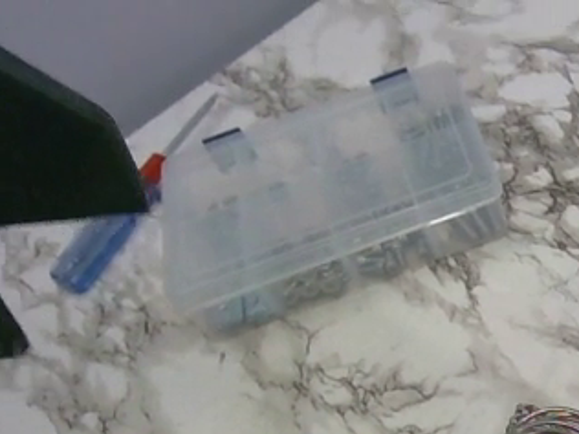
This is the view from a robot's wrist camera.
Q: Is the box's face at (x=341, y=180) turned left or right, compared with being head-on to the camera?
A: left
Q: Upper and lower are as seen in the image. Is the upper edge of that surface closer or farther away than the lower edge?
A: farther away
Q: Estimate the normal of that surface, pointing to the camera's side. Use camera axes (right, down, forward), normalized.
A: (-0.48, -0.65, -0.59)
